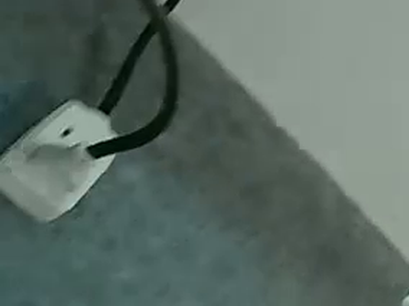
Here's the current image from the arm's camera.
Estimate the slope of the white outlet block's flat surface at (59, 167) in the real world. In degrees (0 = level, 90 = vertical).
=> 4°
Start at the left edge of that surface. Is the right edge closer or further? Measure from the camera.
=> further
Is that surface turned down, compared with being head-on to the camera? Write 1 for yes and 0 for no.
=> 0
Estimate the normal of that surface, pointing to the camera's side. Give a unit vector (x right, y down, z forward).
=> (0.67, -0.45, -0.59)
